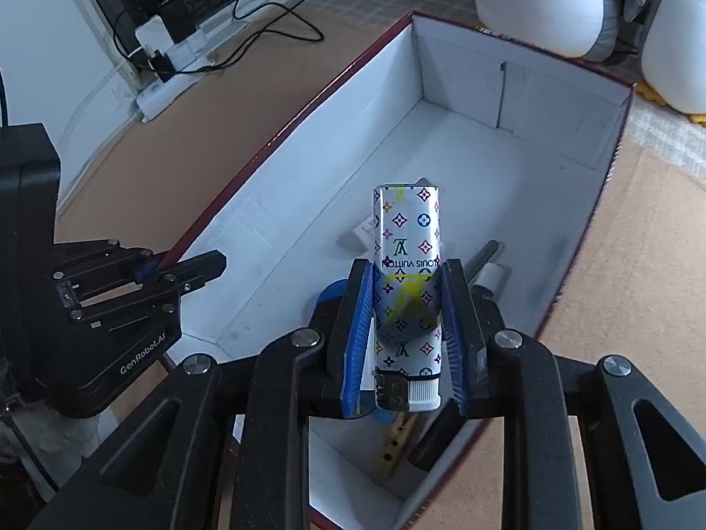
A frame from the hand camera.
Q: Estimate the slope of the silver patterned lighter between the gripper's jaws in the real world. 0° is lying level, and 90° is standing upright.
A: 20 degrees
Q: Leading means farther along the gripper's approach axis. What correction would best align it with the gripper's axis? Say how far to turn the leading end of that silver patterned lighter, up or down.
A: Turn it down by 60 degrees
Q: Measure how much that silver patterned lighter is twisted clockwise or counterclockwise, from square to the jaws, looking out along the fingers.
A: Counterclockwise by 1 degree
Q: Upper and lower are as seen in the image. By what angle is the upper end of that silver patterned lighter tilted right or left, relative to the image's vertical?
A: Left by 1 degree
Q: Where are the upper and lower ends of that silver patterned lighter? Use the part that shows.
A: (406, 179) and (409, 412)
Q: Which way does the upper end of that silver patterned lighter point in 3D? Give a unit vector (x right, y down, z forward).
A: [0.01, -1.00, 0.02]
